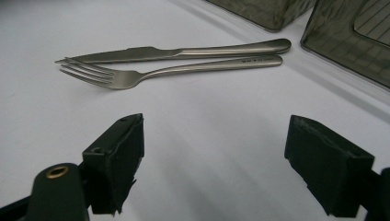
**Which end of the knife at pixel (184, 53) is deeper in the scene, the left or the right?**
The left end.

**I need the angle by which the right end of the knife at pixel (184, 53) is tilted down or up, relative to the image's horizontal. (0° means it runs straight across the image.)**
Up by 3 degrees.

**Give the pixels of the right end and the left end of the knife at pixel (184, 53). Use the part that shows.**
(290, 48) and (73, 59)

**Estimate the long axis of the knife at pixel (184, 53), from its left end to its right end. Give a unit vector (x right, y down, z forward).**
(1.00, -0.03, -0.07)

